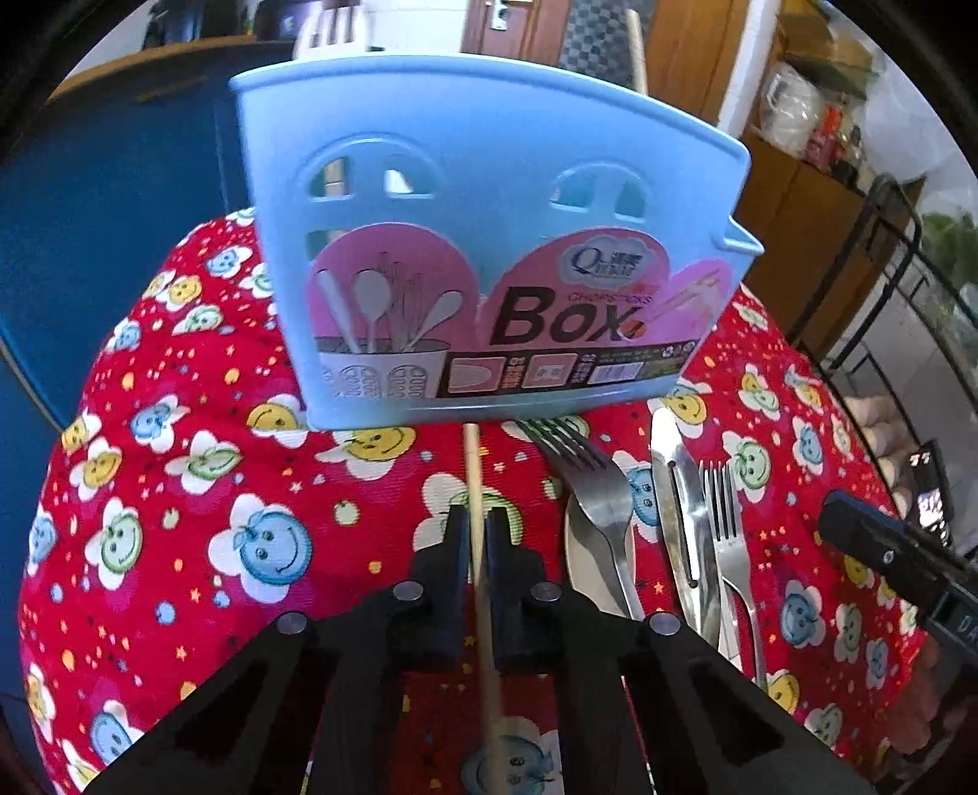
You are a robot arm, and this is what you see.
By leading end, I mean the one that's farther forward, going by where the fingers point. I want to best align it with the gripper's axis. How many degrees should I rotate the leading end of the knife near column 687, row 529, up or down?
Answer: Turn it down by 40°
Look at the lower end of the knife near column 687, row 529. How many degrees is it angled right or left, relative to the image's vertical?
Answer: Right by 12°
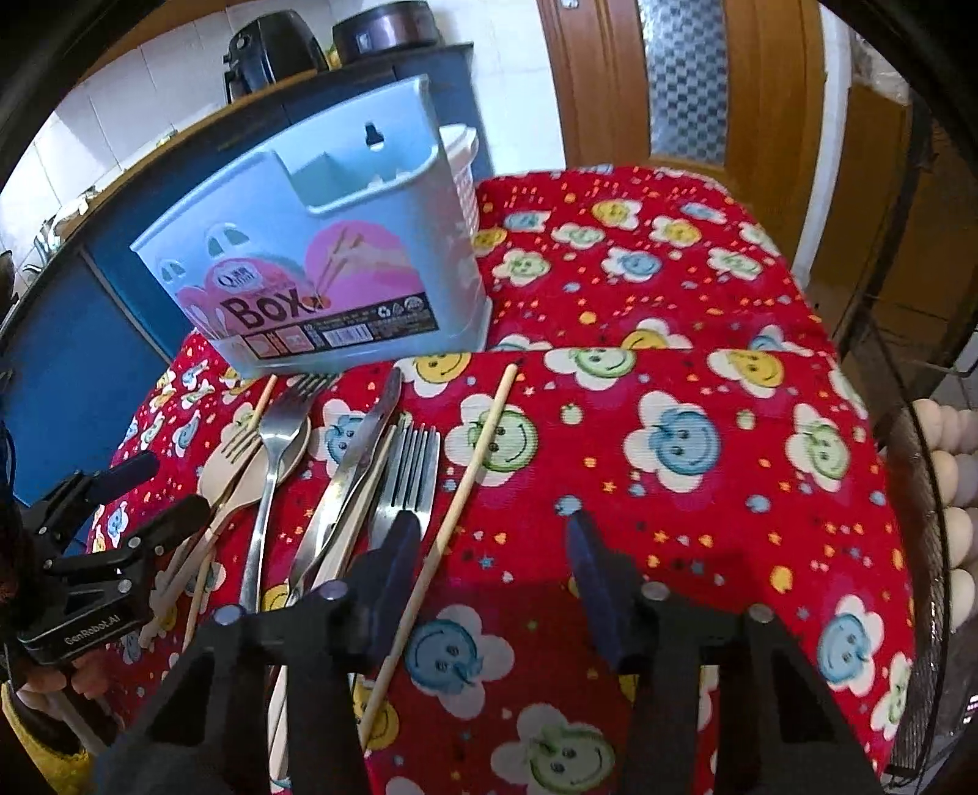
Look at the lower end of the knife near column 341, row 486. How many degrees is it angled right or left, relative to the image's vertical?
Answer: Left by 27°
